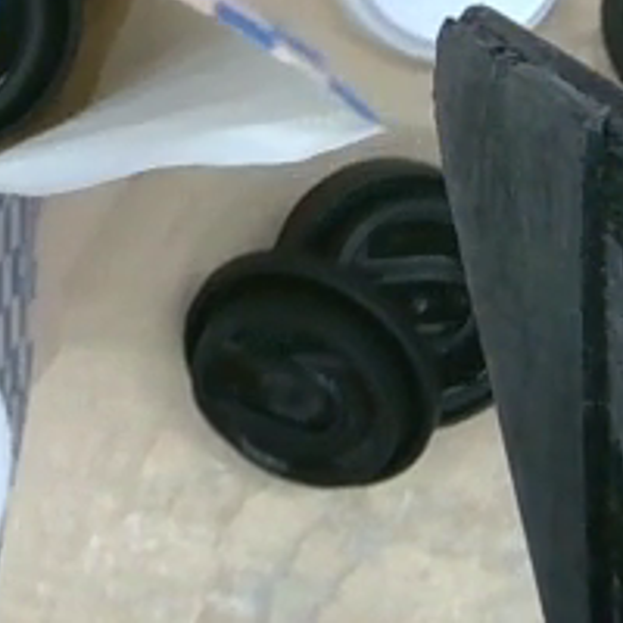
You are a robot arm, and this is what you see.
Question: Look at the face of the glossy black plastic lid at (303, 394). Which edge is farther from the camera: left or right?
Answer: the left edge

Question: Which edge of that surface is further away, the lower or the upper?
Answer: the lower edge

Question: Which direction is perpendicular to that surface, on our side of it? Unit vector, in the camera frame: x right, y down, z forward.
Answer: (-0.23, 0.55, -0.80)

